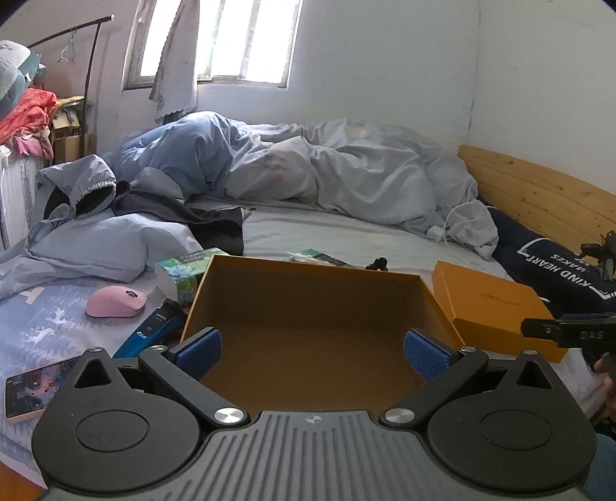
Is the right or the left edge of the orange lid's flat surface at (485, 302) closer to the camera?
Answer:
Left.
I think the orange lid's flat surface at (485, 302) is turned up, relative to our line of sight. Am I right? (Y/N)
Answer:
Y
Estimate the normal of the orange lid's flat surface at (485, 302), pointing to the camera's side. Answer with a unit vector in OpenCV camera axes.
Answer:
[0.13, -0.90, -0.42]
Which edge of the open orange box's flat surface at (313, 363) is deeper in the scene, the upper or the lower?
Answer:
Upper.
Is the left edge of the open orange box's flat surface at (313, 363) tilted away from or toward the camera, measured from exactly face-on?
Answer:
Toward.
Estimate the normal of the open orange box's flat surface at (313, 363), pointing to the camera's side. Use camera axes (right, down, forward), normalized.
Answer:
[0.15, -0.87, -0.46]
